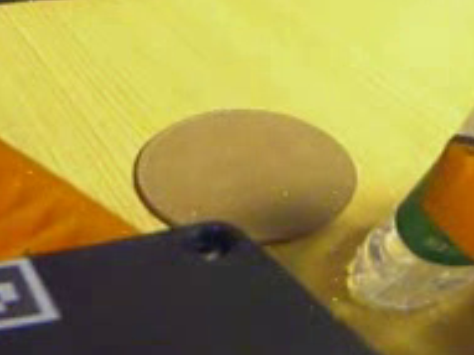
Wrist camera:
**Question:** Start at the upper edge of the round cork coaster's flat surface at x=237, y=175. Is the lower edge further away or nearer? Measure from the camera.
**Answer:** Nearer.

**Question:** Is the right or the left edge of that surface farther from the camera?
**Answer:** Right.

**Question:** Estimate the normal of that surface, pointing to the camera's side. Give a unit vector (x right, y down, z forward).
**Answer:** [0.32, -0.70, -0.64]

